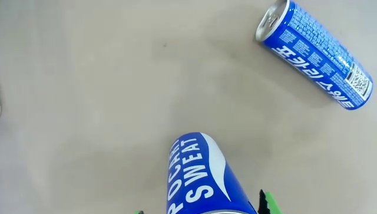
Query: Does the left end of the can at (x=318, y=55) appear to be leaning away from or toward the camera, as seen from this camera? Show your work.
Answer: Ends: left (x=265, y=14); right (x=365, y=103)
Axis, right to left (right, down, forward): x=-0.89, y=-0.44, z=-0.12
Result: Toward the camera.
